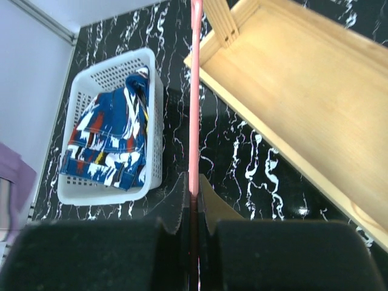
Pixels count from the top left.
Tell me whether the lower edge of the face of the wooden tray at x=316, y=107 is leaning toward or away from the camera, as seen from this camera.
toward the camera
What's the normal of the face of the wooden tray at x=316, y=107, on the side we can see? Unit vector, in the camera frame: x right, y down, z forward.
x=-0.43, y=-0.26, z=-0.86
